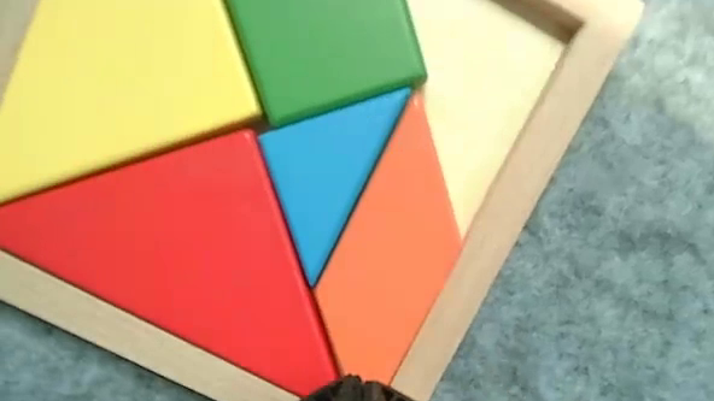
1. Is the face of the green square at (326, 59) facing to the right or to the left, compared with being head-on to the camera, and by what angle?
6 deg left
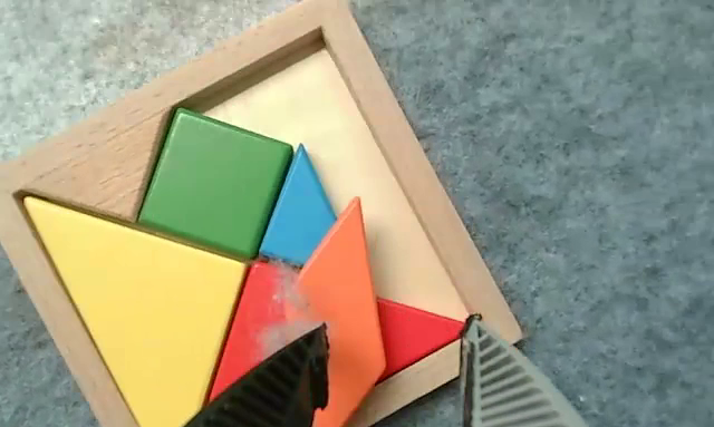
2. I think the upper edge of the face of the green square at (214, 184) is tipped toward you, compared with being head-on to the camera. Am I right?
Nope
